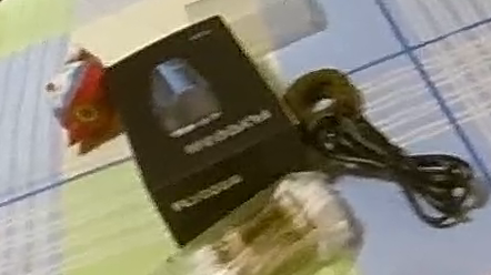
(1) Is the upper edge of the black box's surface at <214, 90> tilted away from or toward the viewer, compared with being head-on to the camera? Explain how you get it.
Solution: Normal (right, down, forward): (-0.30, -0.71, -0.64)
Result: Away from the viewer.
